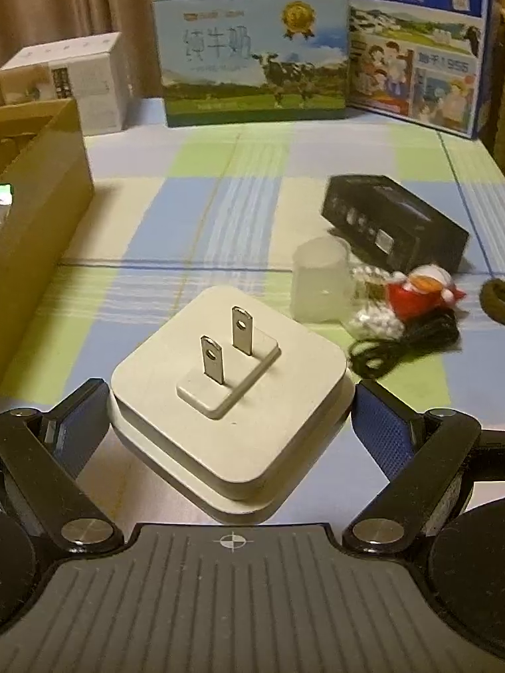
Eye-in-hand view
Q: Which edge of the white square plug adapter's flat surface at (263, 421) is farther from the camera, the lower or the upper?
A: The upper edge
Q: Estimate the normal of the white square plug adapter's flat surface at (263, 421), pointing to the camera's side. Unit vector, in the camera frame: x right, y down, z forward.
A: x=-0.05, y=-0.60, z=-0.80
